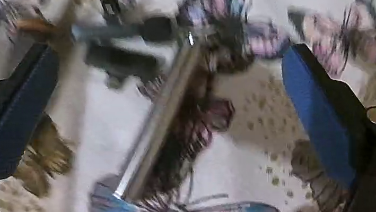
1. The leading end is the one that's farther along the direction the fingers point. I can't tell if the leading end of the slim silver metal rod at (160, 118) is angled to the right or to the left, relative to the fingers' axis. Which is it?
Right.
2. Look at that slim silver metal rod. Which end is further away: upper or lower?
Upper.
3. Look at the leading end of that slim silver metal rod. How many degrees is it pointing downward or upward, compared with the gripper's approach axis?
Up by 37 deg.
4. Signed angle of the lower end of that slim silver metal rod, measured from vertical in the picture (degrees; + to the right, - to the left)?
-25
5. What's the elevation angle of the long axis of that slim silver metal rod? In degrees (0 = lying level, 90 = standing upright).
0 deg.
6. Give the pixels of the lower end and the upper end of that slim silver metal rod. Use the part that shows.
(120, 198) and (198, 35)
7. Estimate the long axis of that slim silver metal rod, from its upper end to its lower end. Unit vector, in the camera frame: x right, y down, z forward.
(-0.37, 0.89, -0.25)
